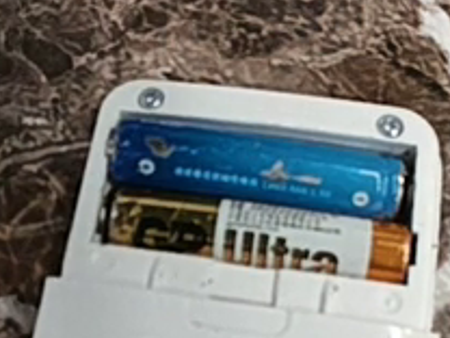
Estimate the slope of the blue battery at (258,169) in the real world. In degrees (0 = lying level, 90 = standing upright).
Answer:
1°
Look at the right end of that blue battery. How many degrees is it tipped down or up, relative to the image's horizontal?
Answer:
Down by 9°
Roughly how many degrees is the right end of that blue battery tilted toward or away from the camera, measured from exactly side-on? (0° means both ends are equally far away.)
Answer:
Toward the camera by 5°
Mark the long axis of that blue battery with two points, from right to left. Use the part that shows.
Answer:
(404,195) and (111,149)
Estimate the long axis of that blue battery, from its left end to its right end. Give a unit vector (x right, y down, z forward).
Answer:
x=0.98, y=0.15, z=-0.12
